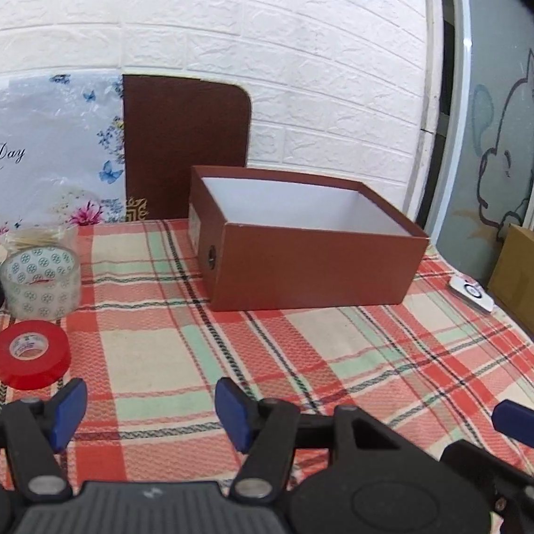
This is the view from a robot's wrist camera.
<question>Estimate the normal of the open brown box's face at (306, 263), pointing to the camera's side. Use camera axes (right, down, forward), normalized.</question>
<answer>[0.31, 0.60, -0.74]</answer>
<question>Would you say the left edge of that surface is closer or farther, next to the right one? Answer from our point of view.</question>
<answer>Closer</answer>
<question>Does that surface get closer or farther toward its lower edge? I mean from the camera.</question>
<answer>Farther</answer>
